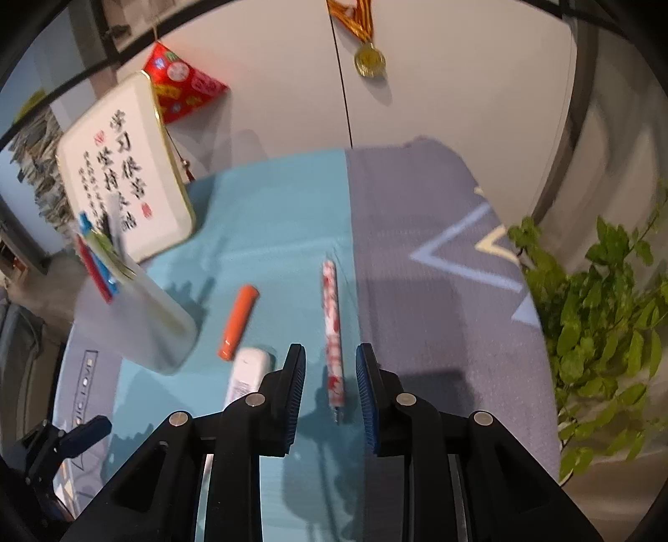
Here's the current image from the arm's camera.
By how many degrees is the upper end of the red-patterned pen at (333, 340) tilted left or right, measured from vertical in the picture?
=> Left by 3°
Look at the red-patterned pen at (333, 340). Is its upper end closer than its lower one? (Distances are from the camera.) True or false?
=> False
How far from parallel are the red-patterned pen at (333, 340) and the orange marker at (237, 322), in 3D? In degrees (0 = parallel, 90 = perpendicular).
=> 15°
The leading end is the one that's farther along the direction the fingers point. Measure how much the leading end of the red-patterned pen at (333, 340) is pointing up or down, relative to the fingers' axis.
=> Up by 42°
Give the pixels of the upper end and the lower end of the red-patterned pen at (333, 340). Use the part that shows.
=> (328, 259) and (338, 421)
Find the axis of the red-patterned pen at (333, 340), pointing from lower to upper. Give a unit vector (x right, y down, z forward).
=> x=-0.06, y=-0.81, z=0.59
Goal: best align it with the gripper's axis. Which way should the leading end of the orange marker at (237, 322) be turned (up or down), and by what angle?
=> Turn it down by 45°
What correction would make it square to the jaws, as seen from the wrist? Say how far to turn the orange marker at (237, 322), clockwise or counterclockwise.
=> Turn it counterclockwise by 17°
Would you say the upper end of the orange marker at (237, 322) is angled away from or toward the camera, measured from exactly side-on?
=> Away
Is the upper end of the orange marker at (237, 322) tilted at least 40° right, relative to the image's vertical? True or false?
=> False
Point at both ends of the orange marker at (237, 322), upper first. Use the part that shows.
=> (251, 285) and (224, 360)
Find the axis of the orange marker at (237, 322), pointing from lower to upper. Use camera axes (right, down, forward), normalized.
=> x=0.20, y=-0.82, z=0.54
